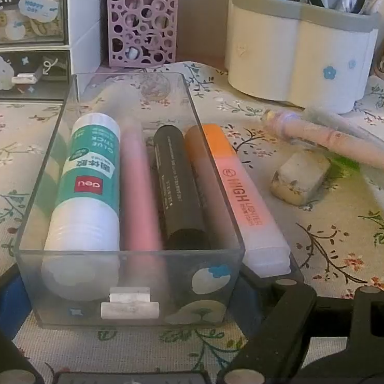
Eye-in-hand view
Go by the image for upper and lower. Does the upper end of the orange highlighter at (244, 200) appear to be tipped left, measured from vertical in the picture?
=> yes
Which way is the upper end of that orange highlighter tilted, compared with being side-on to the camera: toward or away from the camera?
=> away from the camera
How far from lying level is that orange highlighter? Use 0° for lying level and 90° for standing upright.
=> 0 deg
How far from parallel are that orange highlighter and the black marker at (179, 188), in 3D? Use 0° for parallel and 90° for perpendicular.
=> 5 deg
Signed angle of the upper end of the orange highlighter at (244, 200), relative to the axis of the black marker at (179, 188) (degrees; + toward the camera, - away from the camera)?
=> 3
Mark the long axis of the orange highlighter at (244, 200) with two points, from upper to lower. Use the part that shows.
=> (207, 122) and (278, 278)
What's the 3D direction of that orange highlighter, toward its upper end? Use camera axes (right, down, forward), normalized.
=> (-0.19, -0.61, 0.77)
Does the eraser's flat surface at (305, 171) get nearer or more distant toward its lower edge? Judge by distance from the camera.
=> nearer
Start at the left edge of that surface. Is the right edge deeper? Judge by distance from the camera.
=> yes
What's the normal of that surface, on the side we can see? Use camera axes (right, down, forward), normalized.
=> (0.12, -0.77, -0.63)
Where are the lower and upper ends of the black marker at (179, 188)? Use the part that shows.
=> (187, 252) and (170, 124)
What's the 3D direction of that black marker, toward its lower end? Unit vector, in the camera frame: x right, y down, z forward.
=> (0.11, 0.60, -0.79)
